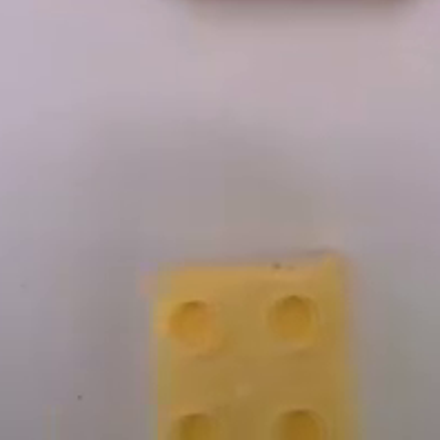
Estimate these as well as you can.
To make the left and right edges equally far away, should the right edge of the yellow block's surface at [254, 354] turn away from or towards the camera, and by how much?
Turn it away from the camera by 6°.

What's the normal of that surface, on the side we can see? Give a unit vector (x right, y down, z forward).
[-0.14, 0.00, -0.99]

